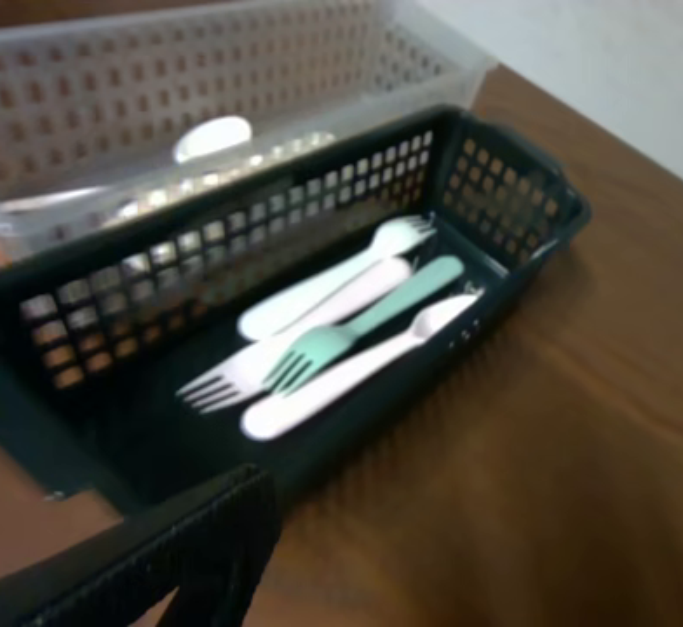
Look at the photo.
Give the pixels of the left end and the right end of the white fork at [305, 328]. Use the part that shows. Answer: [189, 407] and [406, 260]
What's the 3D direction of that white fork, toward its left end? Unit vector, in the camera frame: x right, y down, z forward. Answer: (-0.71, 0.52, -0.48)
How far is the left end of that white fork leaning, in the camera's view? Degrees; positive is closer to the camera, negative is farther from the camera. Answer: 27
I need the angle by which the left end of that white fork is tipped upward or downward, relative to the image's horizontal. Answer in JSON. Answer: {"direction": "down", "degrees": 34}
